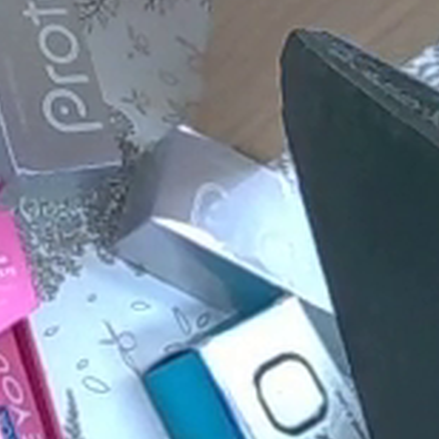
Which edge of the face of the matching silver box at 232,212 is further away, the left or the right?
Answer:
Right
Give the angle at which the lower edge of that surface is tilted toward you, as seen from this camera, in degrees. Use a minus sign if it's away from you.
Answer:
23
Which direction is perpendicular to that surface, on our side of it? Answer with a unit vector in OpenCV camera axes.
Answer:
(0.49, -0.33, -0.81)
